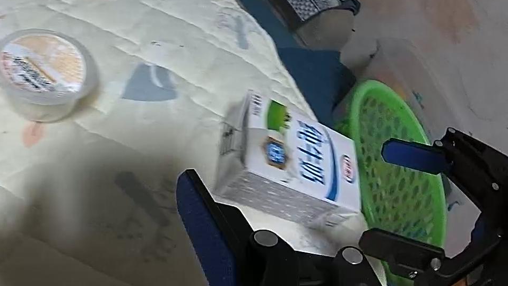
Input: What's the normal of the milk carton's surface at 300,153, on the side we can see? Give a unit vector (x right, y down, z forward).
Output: x=0.55, y=-0.49, z=-0.68
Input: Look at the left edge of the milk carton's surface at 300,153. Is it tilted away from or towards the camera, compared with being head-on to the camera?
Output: Towards.
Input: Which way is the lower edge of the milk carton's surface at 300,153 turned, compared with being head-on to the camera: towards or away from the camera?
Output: Towards.
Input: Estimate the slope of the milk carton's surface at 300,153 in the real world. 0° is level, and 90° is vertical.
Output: 1°.
